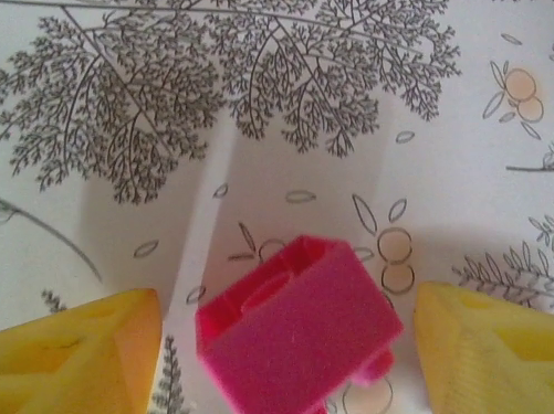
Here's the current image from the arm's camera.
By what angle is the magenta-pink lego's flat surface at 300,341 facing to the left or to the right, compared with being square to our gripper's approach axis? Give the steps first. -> Normal (right, down, forward): (0.12, -0.08, -0.99)
Fingers: (0.01, -0.55, 0.83)
Result: 10° right
